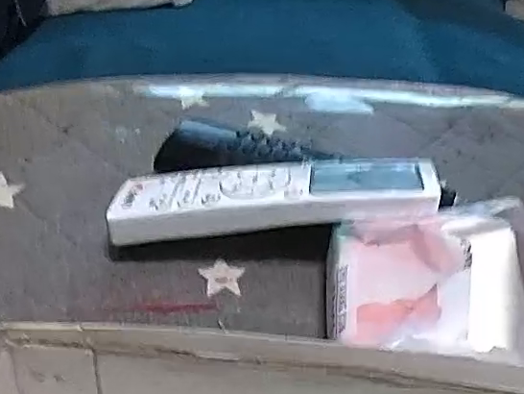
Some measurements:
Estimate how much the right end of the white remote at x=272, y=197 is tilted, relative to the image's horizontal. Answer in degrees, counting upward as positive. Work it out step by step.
Ends: right x=442, y=186; left x=107, y=220
Result: 6
